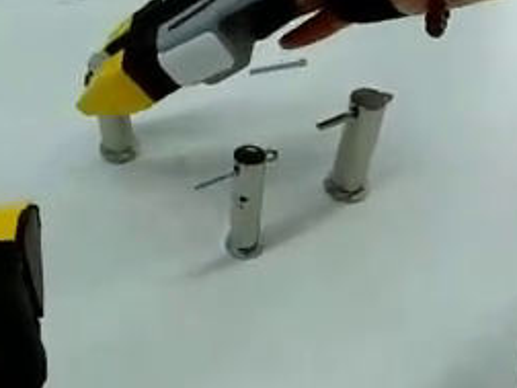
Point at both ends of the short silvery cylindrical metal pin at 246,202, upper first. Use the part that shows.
250,145 and 243,258

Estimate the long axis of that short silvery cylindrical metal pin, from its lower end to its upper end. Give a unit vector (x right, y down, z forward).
x=0.06, y=-0.68, z=-0.73

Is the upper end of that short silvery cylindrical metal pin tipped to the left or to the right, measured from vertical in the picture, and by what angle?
4° to the right

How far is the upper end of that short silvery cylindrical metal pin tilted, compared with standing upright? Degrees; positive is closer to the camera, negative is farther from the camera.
0

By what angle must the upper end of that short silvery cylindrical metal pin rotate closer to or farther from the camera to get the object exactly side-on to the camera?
turn it 49° farther from the camera

